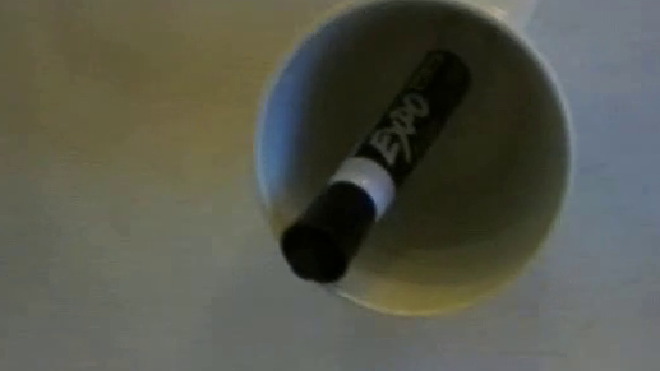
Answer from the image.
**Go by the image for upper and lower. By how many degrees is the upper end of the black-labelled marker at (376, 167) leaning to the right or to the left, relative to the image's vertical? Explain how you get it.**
Ends: upper (458, 56); lower (298, 275)
Result: Right by 36°.

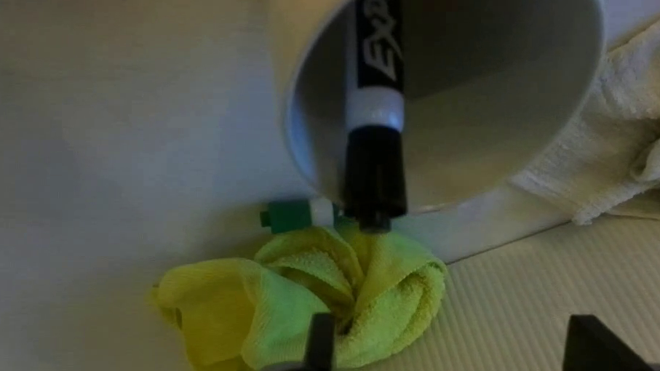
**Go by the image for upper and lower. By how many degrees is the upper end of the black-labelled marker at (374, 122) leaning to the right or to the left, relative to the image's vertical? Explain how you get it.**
Ends: upper (375, 0); lower (373, 232)
Result: Right by 1°.

